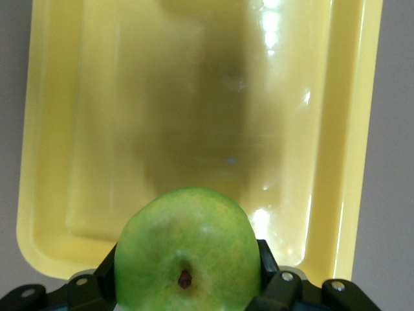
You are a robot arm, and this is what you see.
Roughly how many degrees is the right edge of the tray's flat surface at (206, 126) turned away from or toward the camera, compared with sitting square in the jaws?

Toward by 7°

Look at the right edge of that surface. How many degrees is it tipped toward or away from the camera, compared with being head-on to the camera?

Toward by 7°

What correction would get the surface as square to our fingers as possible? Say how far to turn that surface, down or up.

Turn it down by 6°

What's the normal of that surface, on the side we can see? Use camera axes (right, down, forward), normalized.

x=-0.11, y=0.01, z=-0.99

